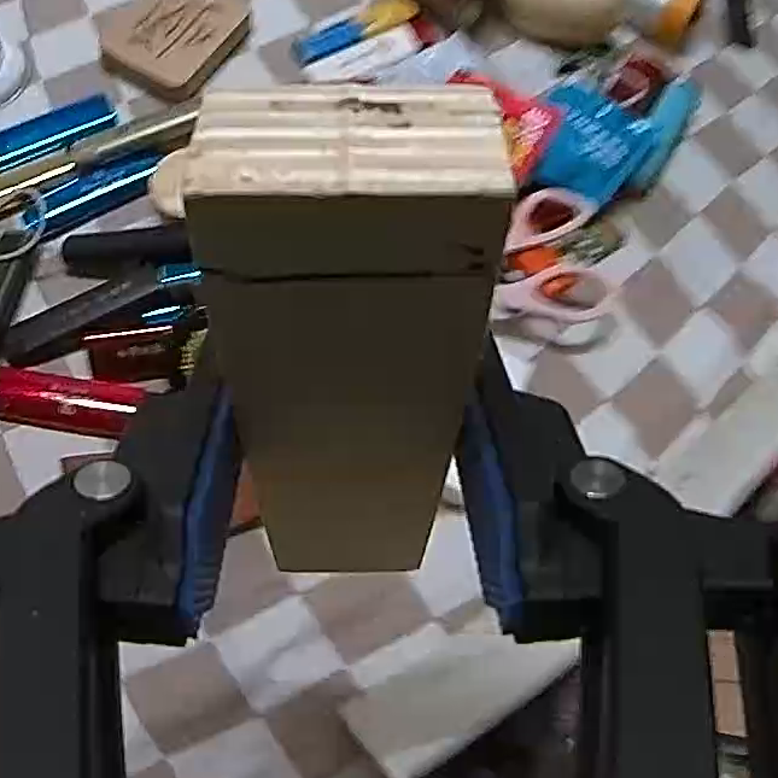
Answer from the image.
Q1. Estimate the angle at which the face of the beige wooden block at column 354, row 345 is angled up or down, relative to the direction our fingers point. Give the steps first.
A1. Normal (right, down, forward): (0.06, 0.84, -0.53)
Fingers: (-0.07, -0.55, 0.83)
Result: Down by 24 degrees

